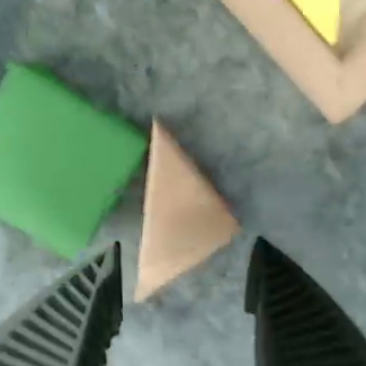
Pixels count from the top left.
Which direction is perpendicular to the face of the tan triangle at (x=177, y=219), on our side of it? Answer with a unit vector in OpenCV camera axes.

[-0.04, 0.30, -0.95]

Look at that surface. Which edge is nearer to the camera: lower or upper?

upper

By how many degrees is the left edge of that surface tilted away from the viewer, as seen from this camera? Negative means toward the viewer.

3

